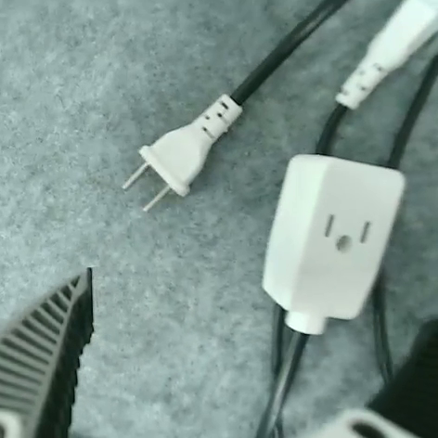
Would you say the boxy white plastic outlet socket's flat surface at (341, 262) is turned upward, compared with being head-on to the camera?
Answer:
Nope
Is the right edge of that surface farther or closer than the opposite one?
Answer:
Farther
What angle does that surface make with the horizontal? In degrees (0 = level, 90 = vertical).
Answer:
23 deg
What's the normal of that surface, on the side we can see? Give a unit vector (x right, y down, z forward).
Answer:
[0.18, 0.24, -0.95]
